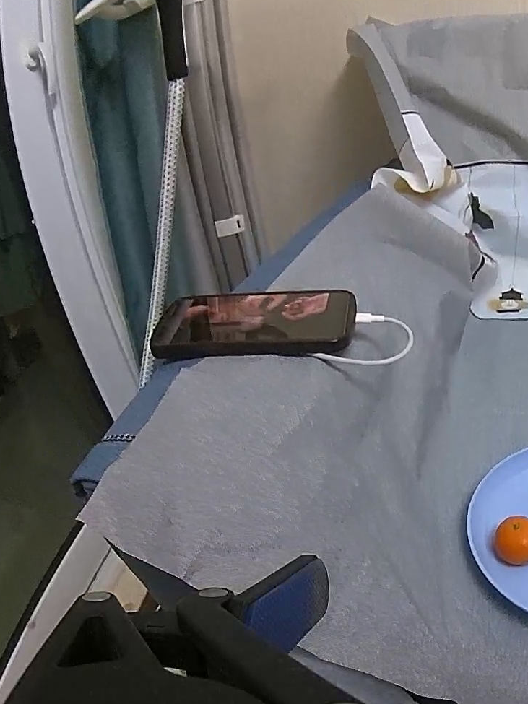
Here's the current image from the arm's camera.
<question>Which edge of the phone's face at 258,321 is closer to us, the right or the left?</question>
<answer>right</answer>
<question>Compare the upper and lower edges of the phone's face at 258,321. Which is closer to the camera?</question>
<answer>lower</answer>
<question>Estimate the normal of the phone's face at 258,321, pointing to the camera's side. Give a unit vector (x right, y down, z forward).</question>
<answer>[-0.14, -0.81, -0.57]</answer>
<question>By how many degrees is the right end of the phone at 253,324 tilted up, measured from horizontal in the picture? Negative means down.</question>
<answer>4</answer>
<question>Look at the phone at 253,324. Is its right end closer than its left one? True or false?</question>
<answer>true</answer>
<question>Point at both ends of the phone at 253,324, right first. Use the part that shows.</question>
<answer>357,319 and 150,333</answer>
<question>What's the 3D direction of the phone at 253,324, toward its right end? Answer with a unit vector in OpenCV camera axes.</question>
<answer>[0.98, -0.05, -0.17]</answer>
